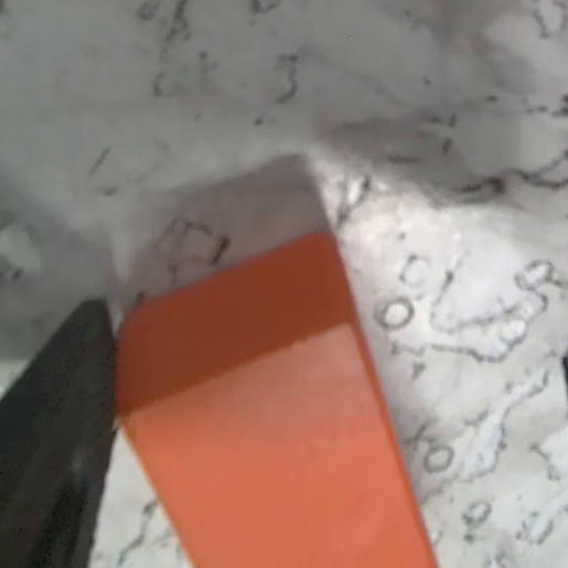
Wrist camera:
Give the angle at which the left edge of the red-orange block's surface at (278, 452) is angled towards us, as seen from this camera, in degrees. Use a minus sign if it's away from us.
8
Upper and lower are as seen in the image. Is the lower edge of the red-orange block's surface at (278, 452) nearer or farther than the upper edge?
Farther.
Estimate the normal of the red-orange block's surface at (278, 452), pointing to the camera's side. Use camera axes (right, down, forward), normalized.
(0.09, 0.66, -0.74)
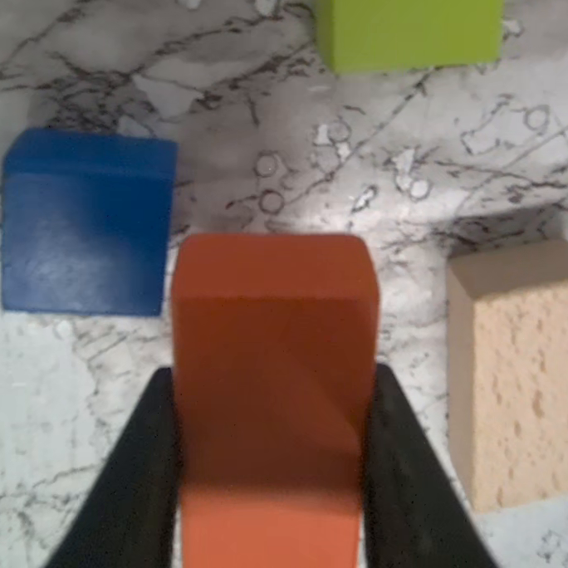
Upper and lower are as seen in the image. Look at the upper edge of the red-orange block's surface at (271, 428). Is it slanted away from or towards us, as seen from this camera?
Towards.
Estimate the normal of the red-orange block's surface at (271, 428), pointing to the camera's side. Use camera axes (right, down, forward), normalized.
(0.02, 0.57, -0.82)
